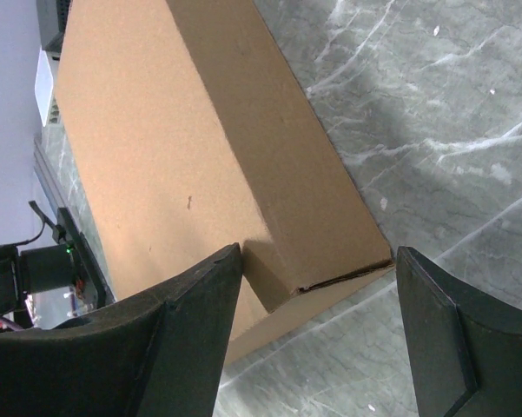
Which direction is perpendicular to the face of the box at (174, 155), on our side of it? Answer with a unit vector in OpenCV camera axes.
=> x=-0.80, y=0.12, z=-0.59
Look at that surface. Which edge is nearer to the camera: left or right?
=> Right
